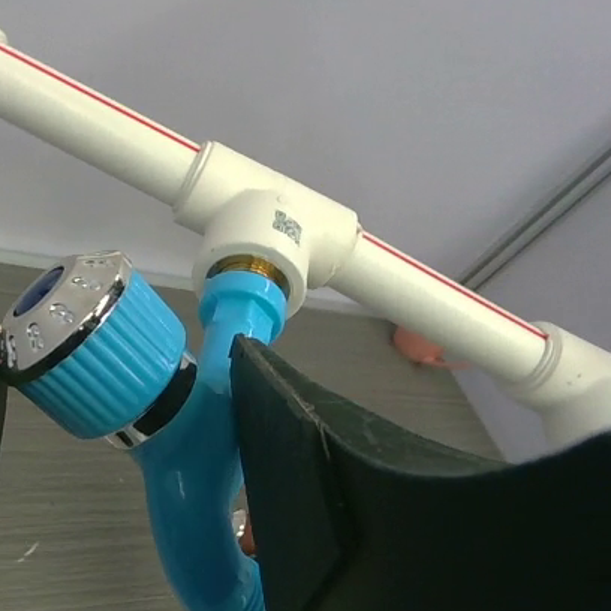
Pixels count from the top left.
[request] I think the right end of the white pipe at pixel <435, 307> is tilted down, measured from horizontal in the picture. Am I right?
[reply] yes
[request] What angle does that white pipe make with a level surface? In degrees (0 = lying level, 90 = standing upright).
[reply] 1 deg
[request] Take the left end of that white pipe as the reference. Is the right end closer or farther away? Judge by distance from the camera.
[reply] farther away
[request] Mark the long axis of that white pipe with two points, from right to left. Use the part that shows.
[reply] <537, 366> and <346, 256>
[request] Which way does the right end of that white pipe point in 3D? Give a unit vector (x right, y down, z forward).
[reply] [0.82, 0.48, 0.31]
